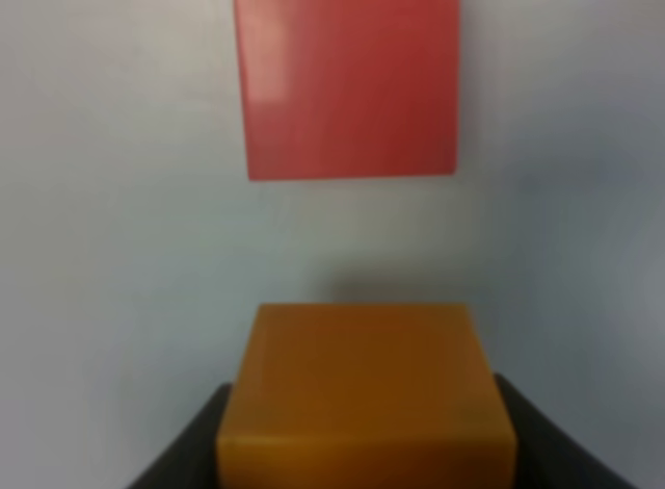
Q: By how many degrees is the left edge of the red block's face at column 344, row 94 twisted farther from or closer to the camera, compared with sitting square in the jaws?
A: 4° farther
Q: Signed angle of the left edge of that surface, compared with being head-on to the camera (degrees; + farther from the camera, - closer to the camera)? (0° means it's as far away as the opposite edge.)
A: 1
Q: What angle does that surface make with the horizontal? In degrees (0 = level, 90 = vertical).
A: 2°
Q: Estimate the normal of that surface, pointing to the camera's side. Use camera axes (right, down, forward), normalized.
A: (-0.03, 0.26, -0.97)
